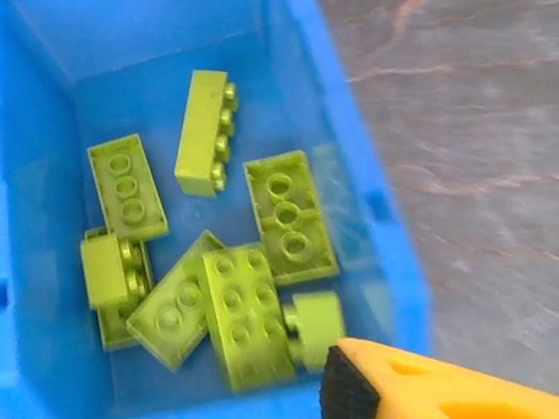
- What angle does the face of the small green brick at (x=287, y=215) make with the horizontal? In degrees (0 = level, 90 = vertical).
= 7°
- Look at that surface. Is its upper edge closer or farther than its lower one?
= farther
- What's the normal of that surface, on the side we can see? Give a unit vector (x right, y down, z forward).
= [-0.11, -0.26, -0.96]
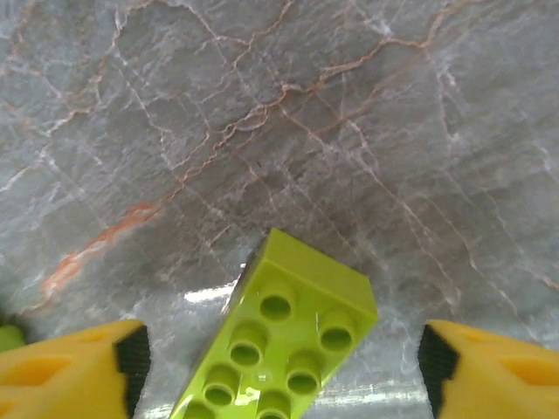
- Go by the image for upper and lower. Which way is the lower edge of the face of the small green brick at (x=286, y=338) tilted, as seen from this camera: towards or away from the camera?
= away
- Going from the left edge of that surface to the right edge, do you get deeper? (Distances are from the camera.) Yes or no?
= no
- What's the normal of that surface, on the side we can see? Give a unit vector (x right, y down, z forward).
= [-0.13, 0.32, -0.94]
